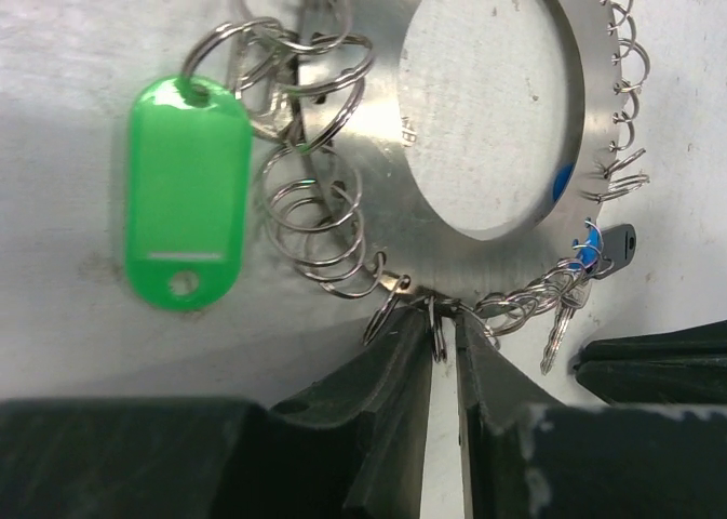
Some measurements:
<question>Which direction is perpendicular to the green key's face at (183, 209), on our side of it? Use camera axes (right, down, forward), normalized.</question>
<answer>(0.47, 0.23, -0.85)</answer>
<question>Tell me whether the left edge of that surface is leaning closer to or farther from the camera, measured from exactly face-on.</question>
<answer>Closer</answer>
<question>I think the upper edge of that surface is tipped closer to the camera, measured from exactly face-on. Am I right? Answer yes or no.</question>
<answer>Yes</answer>
